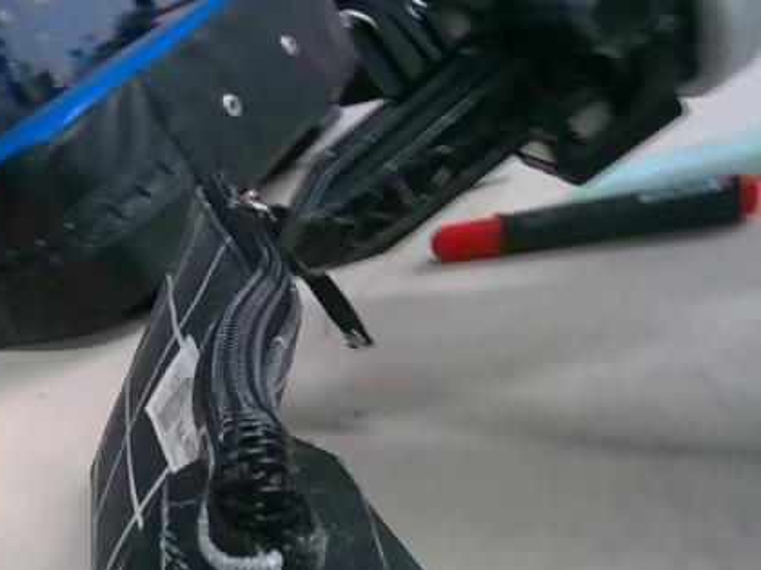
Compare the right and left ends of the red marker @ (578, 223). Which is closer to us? the right end
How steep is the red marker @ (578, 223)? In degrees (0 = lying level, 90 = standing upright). 0 deg
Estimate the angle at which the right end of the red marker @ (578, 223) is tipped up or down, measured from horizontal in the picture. up by 9 deg
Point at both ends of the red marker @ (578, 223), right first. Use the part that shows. (760, 194) and (430, 246)
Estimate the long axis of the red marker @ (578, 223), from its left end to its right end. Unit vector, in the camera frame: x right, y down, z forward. (0.91, -0.10, -0.41)
